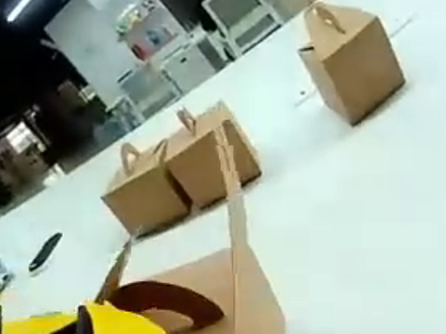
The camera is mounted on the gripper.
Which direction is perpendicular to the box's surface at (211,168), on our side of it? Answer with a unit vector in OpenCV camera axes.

(0.06, 0.42, -0.91)

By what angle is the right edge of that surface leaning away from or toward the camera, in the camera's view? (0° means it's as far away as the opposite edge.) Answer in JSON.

{"direction": "away", "degrees": 2}

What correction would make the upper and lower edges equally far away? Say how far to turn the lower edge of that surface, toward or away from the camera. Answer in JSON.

{"turn": "toward", "degrees": 25}

